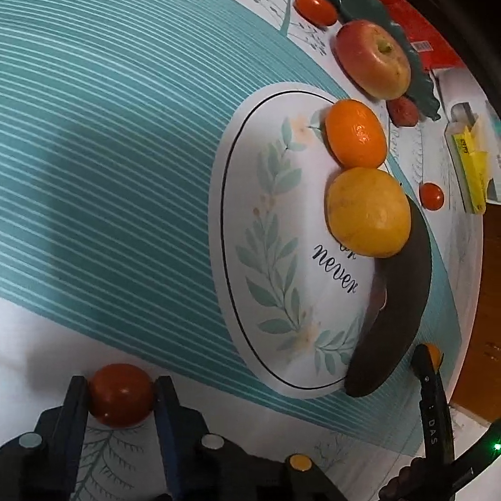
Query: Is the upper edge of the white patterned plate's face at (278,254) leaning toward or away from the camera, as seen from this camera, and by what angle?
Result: toward by 2°
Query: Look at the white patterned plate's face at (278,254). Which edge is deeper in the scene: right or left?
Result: right
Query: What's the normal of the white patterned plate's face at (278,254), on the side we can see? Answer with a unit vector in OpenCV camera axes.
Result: x=0.59, y=0.01, z=-0.81
